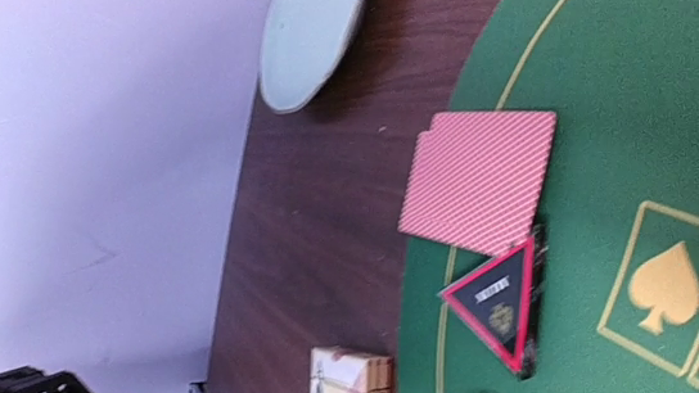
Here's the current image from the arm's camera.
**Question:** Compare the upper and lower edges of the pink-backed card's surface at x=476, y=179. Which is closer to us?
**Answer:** Lower

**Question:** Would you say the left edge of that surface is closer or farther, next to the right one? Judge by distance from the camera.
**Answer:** Farther

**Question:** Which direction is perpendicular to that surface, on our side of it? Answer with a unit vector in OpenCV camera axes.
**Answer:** x=-0.85, y=-0.22, z=-0.48

